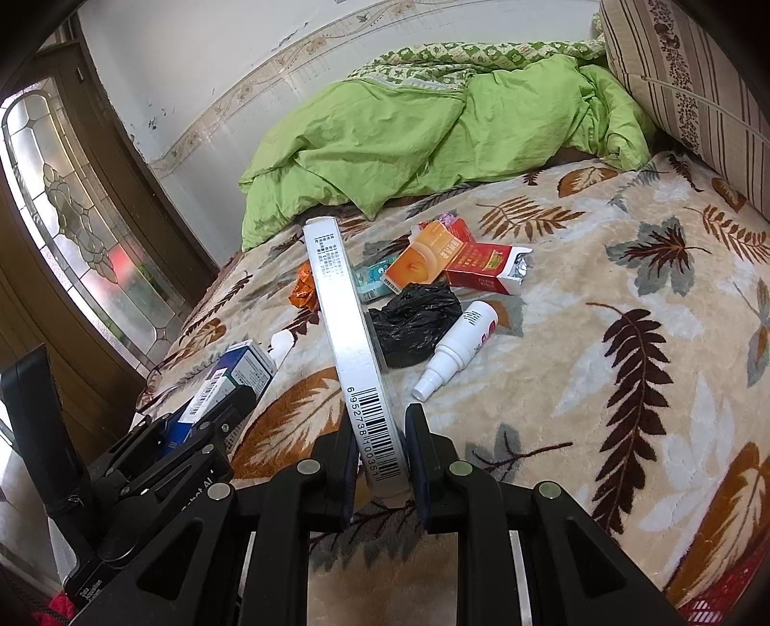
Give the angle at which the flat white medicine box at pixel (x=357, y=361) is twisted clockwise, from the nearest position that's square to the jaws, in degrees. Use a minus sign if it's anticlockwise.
-17
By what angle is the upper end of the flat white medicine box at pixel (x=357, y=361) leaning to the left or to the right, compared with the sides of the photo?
to the left by 16 deg
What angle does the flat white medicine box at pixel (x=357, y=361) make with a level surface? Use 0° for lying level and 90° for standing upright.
43 deg
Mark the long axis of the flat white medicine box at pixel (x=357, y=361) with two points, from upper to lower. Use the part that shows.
(x=319, y=216) and (x=400, y=504)
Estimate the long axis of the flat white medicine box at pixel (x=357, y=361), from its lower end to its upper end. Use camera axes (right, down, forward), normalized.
[-0.28, -0.94, 0.20]
